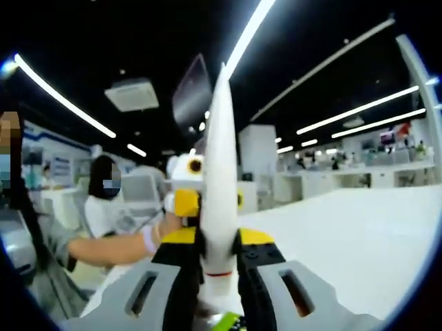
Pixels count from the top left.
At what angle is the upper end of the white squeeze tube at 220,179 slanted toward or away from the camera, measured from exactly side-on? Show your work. Ends: upper 222,63; lower 217,294
Axis, lower to upper (right, down, forward): x=0.02, y=-0.99, z=0.14
Result: 5° away
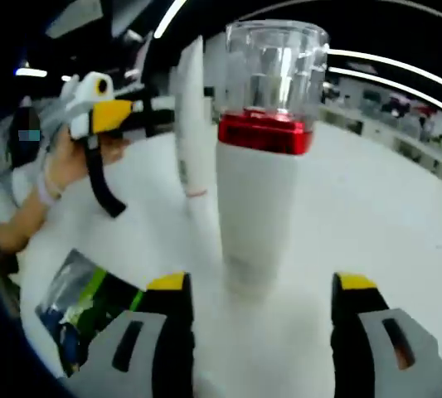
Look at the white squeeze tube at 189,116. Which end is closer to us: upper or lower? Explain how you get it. Ends: upper 196,36; lower 194,197
Axis, lower to upper (right, down, forward): x=-0.02, y=-0.83, z=-0.55
Result: Upper
